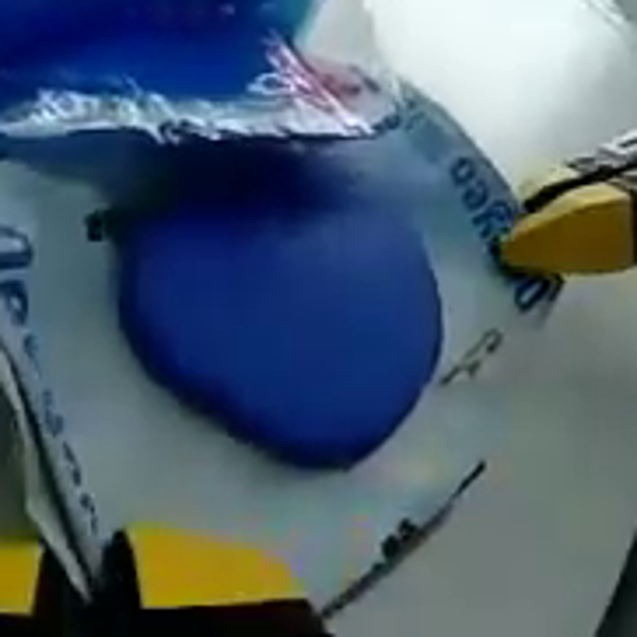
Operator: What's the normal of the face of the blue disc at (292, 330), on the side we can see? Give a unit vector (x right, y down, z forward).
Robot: x=0.61, y=-0.39, z=-0.69
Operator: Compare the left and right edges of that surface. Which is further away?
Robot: the right edge
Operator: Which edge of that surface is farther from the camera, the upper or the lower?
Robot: the upper edge
